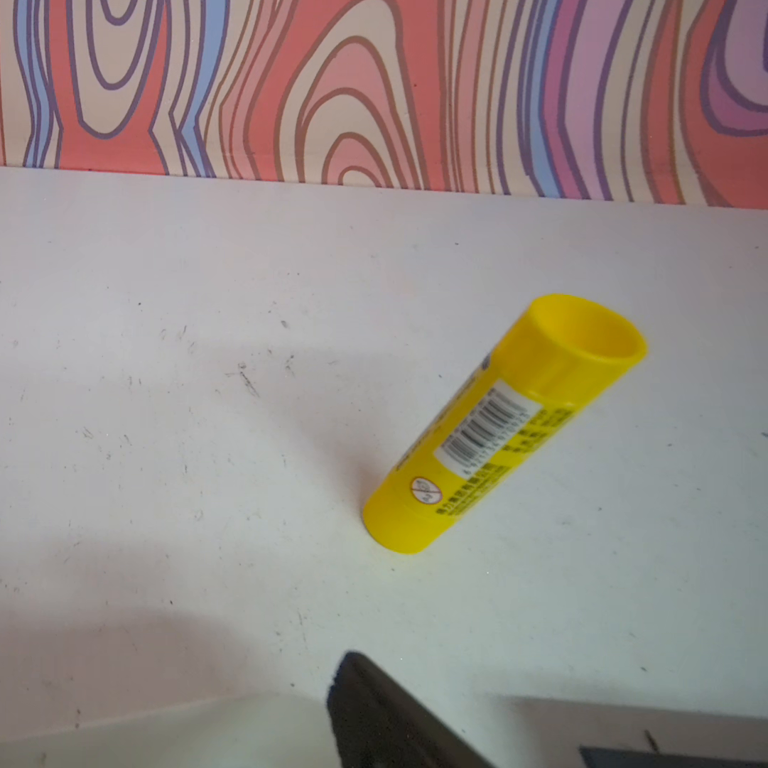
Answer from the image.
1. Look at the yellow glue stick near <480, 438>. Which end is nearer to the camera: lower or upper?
Upper.
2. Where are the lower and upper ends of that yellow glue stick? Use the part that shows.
<377, 541> and <608, 309>
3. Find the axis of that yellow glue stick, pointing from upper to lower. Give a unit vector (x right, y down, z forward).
x=-0.42, y=0.69, z=0.59
